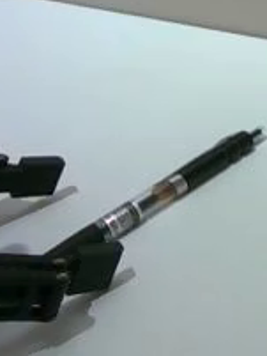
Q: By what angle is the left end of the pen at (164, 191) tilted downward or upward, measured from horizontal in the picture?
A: Down by 32 deg.
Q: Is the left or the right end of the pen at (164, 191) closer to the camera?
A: Left.
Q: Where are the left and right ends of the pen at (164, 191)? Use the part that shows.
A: (49, 264) and (261, 130)
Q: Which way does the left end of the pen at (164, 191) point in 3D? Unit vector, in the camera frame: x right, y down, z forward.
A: (-0.81, 0.47, -0.36)
